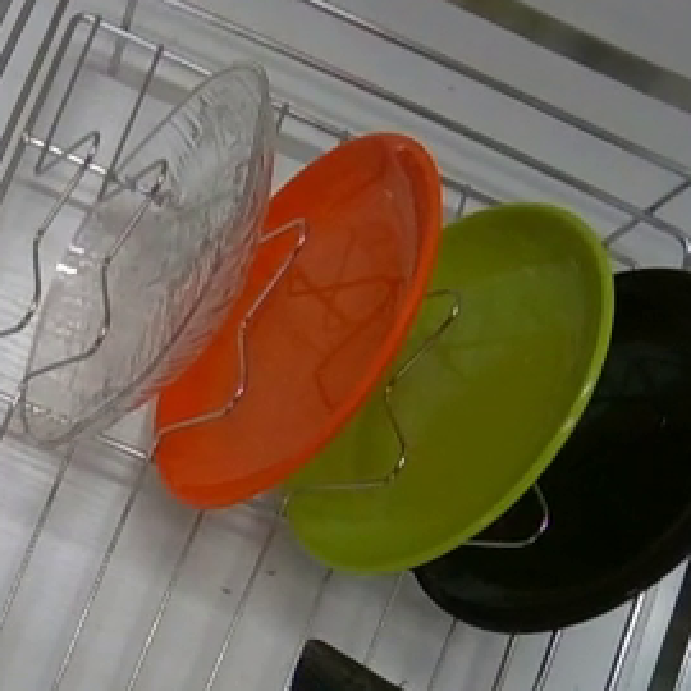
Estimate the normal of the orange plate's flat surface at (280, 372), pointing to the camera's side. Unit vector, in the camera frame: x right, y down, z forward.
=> (-0.62, -0.56, -0.55)
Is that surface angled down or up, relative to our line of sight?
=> Up.
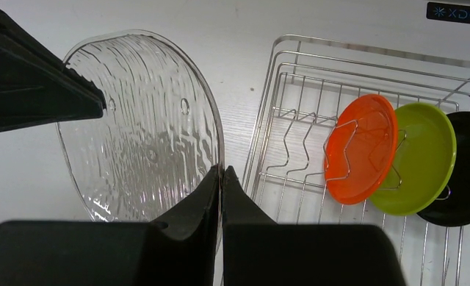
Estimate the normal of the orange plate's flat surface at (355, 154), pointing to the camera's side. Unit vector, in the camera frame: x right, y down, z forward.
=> (-0.92, -0.32, -0.23)
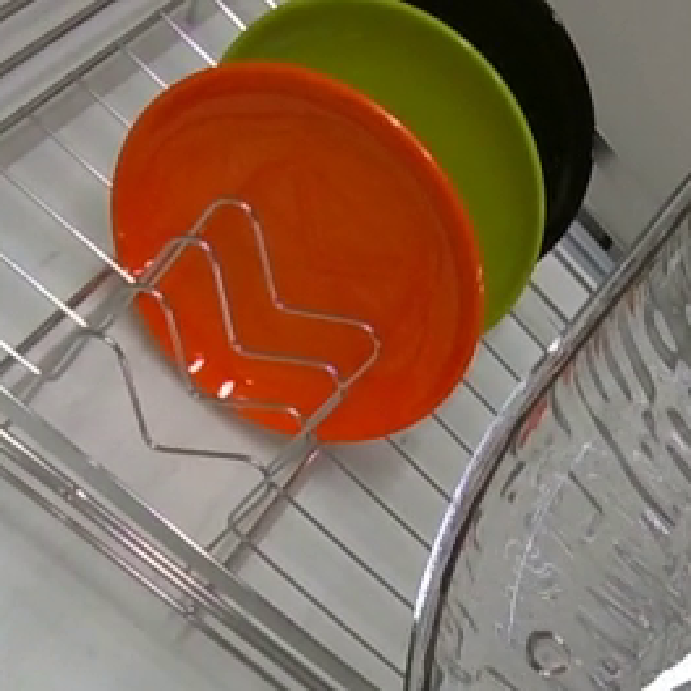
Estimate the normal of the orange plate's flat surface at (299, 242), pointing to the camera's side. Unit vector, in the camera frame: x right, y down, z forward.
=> (-0.33, 0.38, -0.87)
